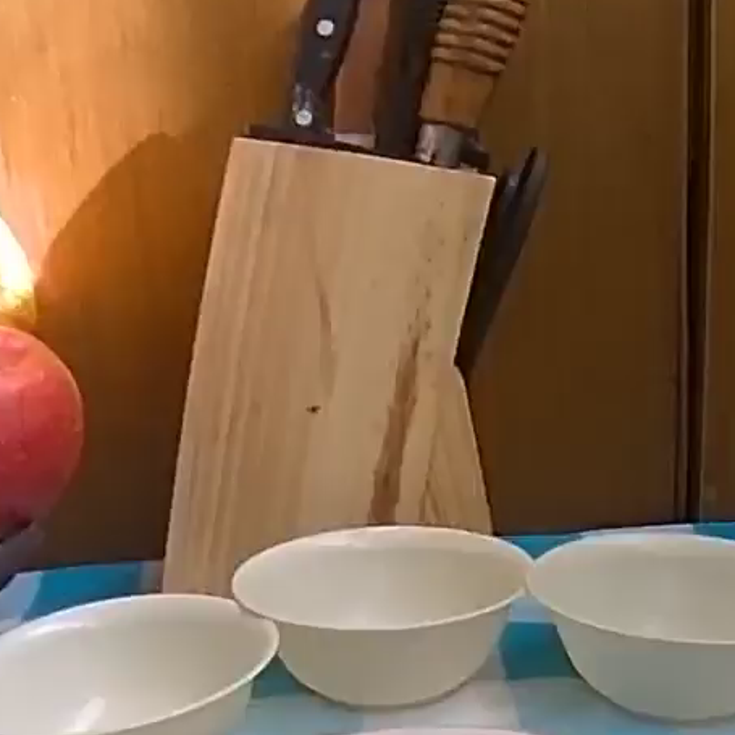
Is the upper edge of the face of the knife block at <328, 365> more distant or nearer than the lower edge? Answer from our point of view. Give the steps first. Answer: Normal (right, down, forward): (-0.01, 0.17, -0.99)
Result: nearer
